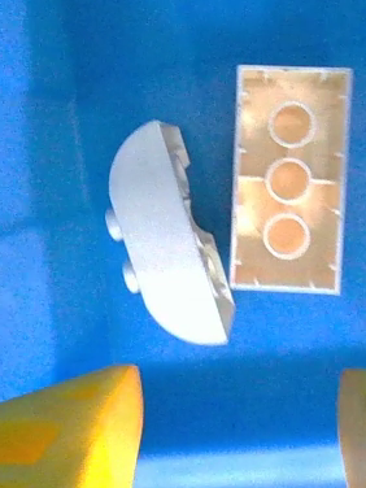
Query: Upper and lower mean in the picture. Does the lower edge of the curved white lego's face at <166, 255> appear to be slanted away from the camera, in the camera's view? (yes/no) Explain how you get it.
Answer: Normal (right, down, forward): (-0.19, 0.17, -0.97)
Result: Yes.
